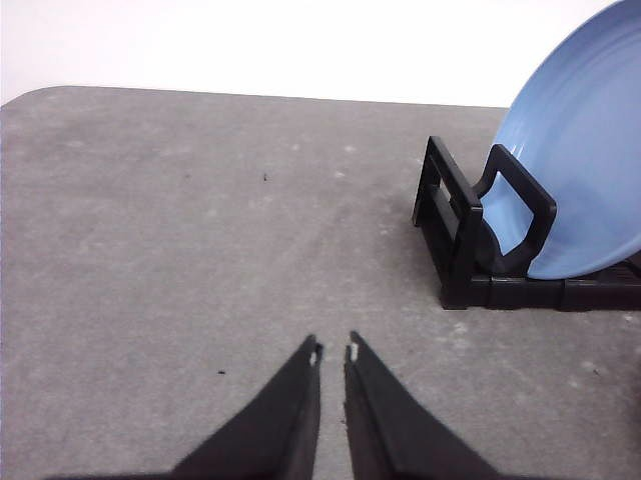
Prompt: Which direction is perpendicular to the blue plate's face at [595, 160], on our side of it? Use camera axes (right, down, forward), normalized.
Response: [-0.93, -0.31, -0.20]

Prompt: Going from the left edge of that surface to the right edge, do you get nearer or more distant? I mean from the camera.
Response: Nearer.

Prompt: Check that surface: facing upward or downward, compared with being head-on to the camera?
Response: Up.

